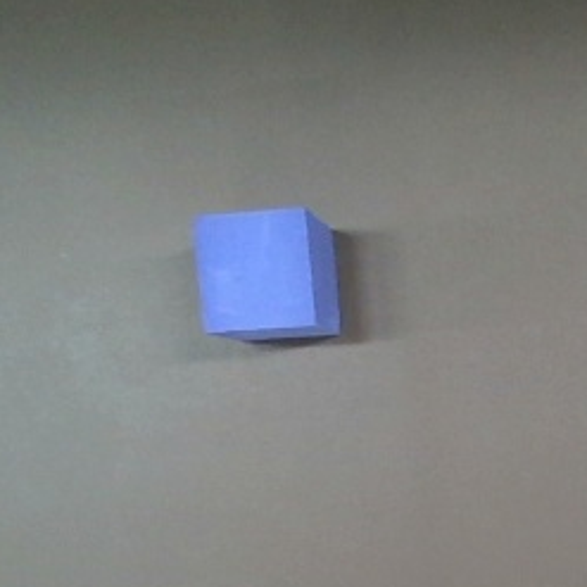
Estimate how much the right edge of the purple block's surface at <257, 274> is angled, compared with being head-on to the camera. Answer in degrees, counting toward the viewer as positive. 17
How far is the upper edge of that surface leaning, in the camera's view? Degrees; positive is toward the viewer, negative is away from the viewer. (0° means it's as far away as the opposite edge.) -5
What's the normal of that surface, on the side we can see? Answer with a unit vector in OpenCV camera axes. [-0.25, -0.06, -0.97]
